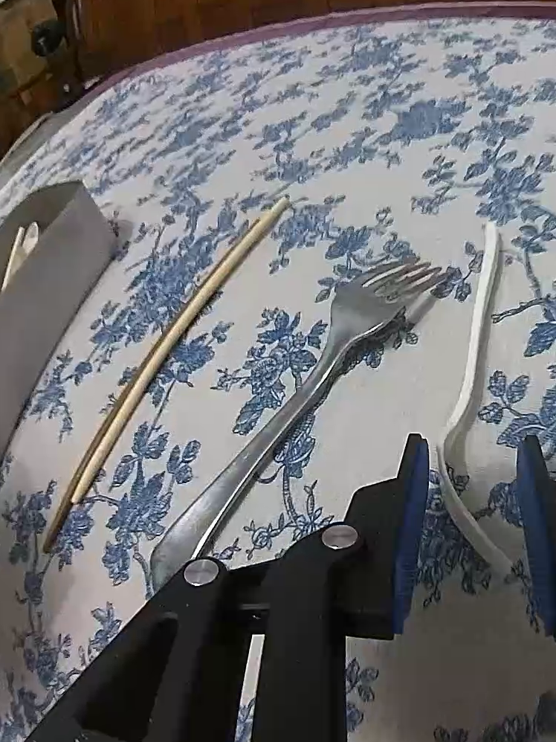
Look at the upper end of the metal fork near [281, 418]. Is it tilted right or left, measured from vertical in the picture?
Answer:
Right.
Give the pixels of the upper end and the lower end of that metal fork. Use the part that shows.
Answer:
[420, 250] and [157, 592]
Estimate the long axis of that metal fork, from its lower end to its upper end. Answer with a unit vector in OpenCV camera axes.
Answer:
(0.64, -0.76, 0.08)
